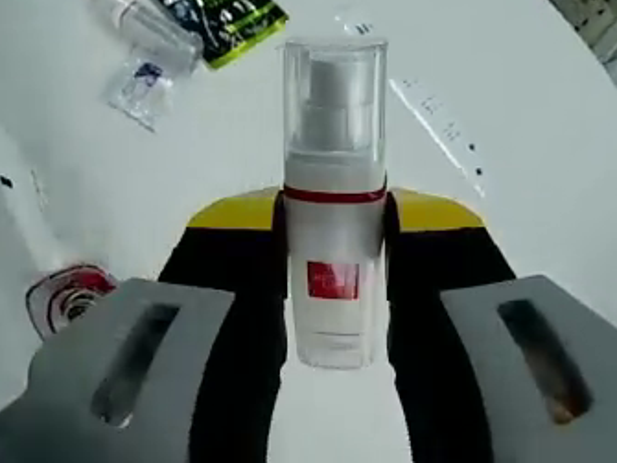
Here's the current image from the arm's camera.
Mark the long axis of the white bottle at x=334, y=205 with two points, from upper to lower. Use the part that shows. x=335, y=39 and x=334, y=368
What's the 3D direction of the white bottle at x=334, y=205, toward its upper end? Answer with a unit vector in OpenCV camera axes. (-0.02, -0.83, -0.55)
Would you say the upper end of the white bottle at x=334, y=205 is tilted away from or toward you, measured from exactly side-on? toward
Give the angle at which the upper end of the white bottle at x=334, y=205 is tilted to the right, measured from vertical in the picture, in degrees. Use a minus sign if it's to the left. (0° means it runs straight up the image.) 0
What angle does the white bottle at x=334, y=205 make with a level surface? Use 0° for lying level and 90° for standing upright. 41 deg
